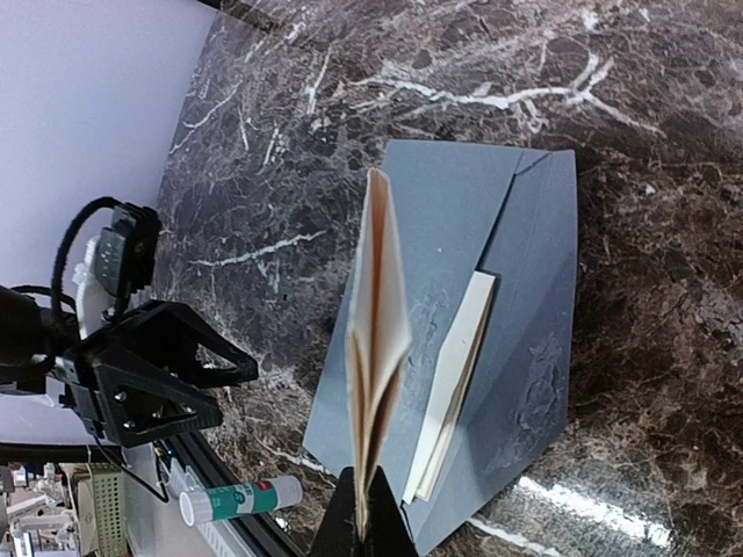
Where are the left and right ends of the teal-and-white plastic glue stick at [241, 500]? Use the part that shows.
[181, 510] and [302, 488]
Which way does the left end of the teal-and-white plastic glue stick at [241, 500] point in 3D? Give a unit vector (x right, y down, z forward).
(-0.69, -0.13, -0.71)
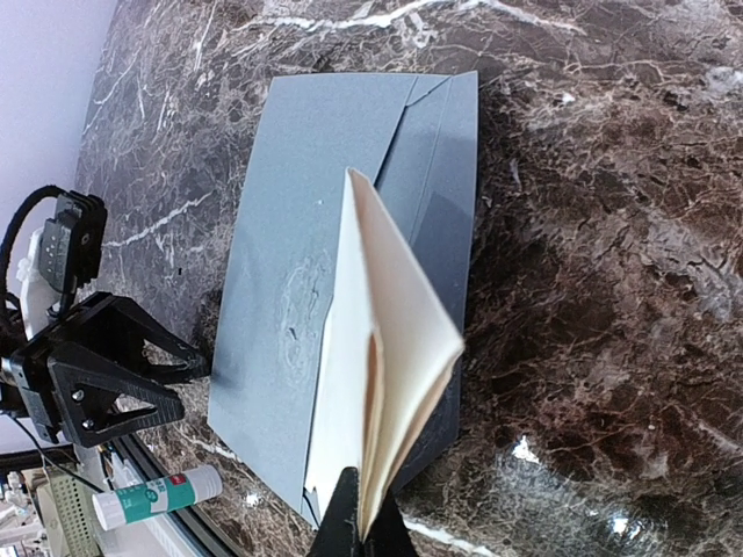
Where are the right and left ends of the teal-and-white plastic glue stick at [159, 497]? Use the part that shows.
[220, 478] and [97, 514]
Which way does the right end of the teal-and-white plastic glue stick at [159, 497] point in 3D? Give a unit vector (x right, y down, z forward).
(0.59, 0.01, 0.81)
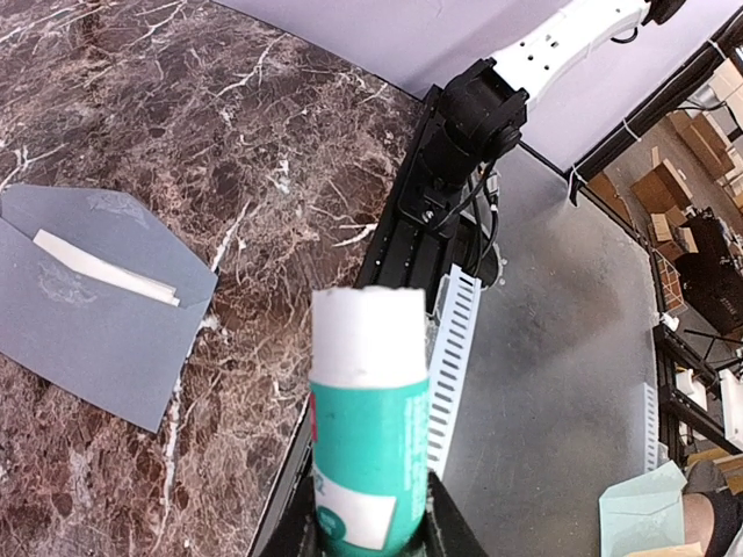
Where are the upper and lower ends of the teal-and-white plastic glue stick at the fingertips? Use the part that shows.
[368, 287] and [373, 556]
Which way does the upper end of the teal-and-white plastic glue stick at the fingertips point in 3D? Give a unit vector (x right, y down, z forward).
(-0.02, -1.00, 0.04)
